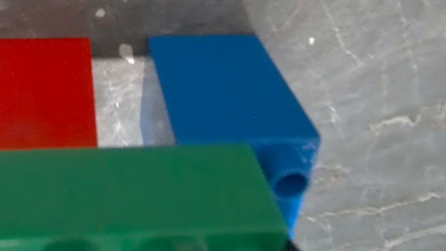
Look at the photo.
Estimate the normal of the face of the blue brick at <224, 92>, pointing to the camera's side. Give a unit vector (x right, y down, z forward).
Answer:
(0.16, -0.70, -0.69)
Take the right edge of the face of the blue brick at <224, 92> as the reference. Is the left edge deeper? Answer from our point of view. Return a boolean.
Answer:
False
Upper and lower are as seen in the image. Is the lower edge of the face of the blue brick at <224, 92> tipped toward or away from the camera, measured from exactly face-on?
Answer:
Toward.
